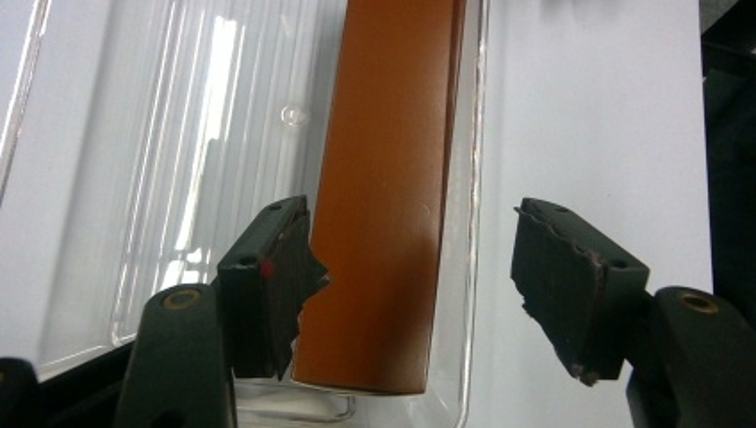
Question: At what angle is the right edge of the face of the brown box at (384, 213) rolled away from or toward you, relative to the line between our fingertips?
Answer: 2 degrees away from me

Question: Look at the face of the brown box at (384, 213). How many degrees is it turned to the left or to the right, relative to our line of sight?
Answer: 2 degrees to the right

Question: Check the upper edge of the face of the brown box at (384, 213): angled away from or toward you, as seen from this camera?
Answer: Away from me

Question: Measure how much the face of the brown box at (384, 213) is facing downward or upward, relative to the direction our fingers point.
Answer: 27 degrees upward

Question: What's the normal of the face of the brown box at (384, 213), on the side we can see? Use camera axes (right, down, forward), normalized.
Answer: [0.03, -0.16, -0.99]

